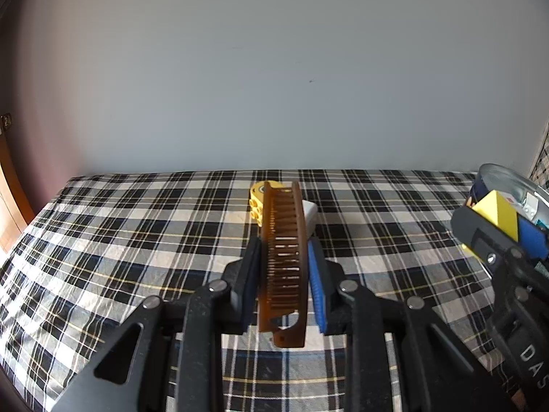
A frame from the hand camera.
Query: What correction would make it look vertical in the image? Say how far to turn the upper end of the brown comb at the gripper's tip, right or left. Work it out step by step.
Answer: Ends: upper x=287, y=181; lower x=280, y=347
Result: Turn it 2° left
